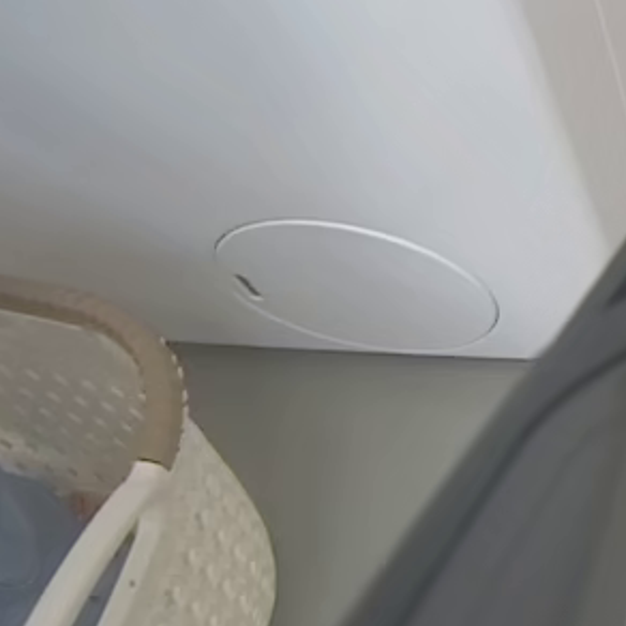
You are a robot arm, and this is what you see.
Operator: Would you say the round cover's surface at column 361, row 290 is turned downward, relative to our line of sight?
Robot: yes
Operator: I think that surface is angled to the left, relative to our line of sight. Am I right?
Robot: yes
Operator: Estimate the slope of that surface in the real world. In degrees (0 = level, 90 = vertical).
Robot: 89 degrees
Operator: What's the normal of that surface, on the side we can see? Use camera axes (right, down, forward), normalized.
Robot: (-0.31, 0.85, -0.42)
